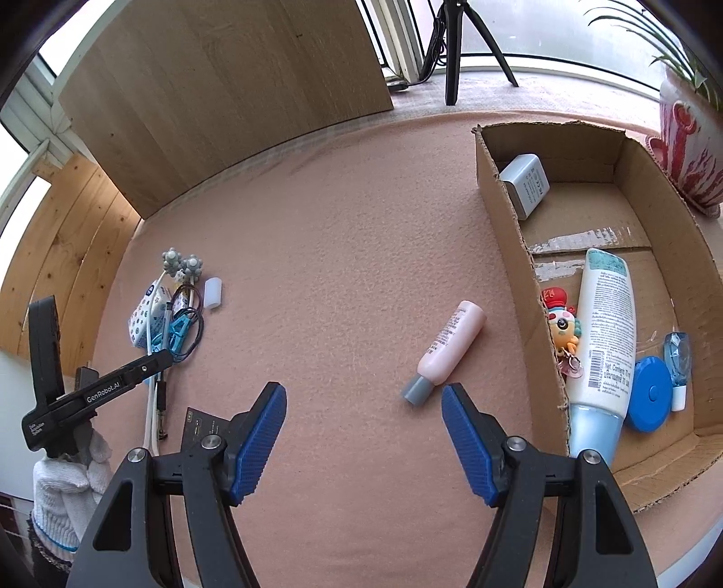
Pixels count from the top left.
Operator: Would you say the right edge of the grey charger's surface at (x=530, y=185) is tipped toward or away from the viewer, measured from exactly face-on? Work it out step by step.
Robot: Normal (right, down, forward): [0.37, 0.25, -0.89]
Result: Away from the viewer
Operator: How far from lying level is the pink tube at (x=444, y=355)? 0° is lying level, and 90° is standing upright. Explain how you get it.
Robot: Ends: lower (x=408, y=403); upper (x=478, y=305)
Axis, upper to lower (right, down, forward): [-0.60, 0.79, -0.09]
Up: [-0.30, -0.43, -0.85]
Result: 5 degrees
